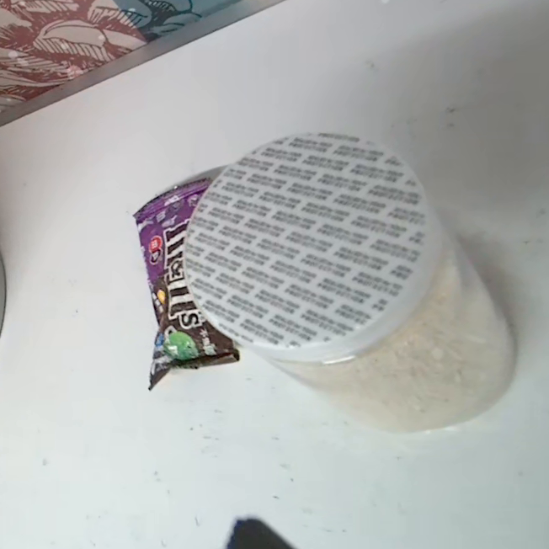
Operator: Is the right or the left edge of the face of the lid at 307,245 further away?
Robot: Left.
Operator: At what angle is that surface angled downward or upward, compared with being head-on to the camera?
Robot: 24 degrees up.
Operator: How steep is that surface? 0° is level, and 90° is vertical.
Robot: 1 degree.
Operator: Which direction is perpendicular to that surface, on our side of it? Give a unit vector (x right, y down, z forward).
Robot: (-0.39, -0.36, -0.85)
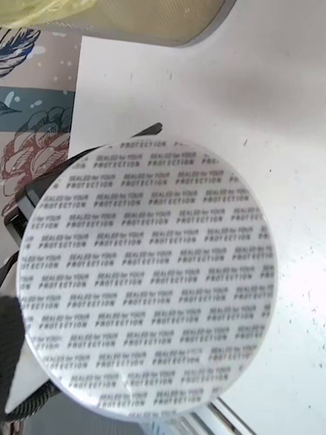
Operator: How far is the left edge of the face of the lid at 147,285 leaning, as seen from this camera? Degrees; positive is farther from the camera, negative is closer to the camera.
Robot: 7
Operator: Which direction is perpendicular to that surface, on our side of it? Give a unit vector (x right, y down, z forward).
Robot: (-0.08, 0.19, -0.98)
